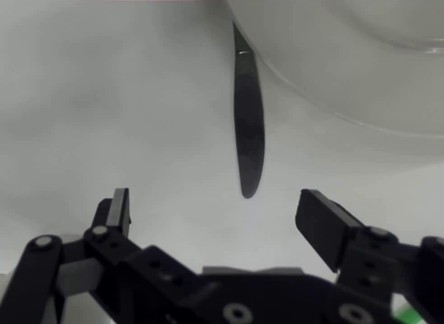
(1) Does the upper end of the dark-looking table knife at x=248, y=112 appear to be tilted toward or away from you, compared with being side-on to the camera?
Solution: toward
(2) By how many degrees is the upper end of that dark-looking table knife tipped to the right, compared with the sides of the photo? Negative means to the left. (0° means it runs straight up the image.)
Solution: -3
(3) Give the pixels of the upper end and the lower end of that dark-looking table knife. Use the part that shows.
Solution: x=243, y=20 and x=253, y=198
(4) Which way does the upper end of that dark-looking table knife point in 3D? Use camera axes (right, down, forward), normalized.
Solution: [-0.08, -0.93, -0.35]
